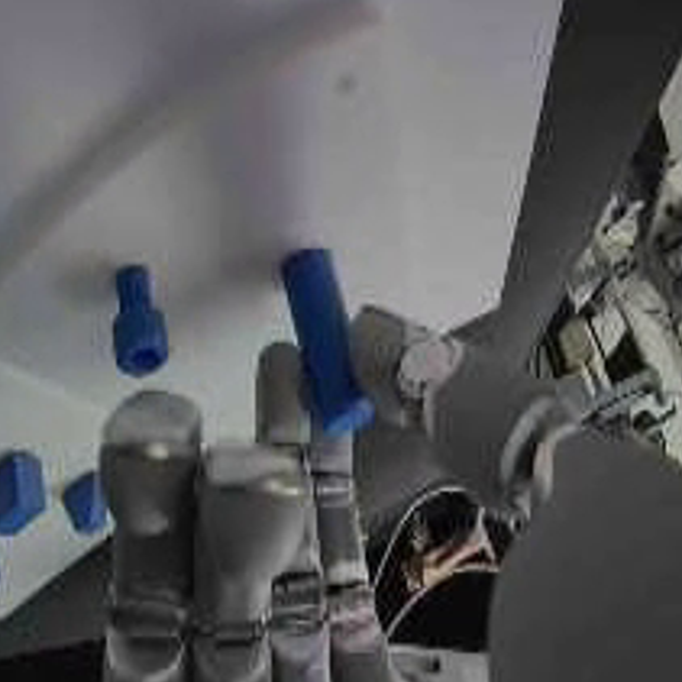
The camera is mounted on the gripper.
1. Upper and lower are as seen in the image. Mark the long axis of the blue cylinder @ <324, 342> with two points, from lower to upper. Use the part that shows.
<347, 432> and <302, 249>
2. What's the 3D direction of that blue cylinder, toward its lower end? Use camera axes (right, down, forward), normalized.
(0.29, 0.88, -0.37)
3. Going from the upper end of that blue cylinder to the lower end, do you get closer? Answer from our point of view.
Yes.
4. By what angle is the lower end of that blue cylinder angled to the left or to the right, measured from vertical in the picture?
Right by 14°.
